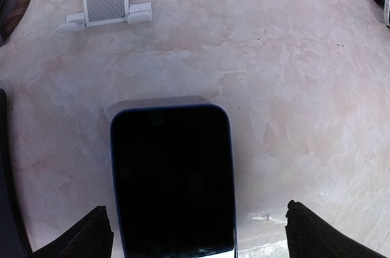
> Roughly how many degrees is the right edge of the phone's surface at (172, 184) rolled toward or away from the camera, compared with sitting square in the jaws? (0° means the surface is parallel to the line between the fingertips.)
away from the camera by 6°
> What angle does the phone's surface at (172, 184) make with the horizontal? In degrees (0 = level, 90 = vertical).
2°
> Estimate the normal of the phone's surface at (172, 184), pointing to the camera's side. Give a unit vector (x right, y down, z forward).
[0.08, -0.06, -0.99]
